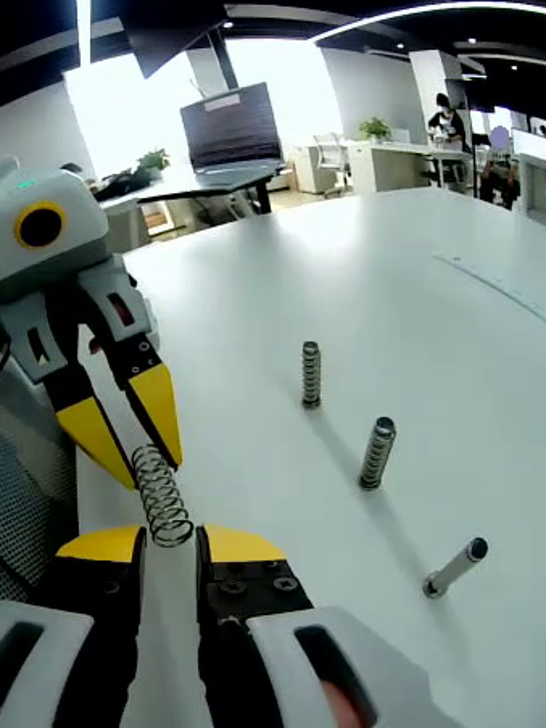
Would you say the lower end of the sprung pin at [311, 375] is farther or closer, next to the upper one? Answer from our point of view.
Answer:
Farther.
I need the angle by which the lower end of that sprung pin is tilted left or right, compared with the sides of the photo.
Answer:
1 degree right.
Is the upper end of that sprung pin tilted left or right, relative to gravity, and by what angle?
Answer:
0 degrees.
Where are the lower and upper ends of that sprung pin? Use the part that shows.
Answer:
[311, 408] and [310, 342]
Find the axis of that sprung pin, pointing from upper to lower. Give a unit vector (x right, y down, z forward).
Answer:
x=0.09, y=0.78, z=0.62
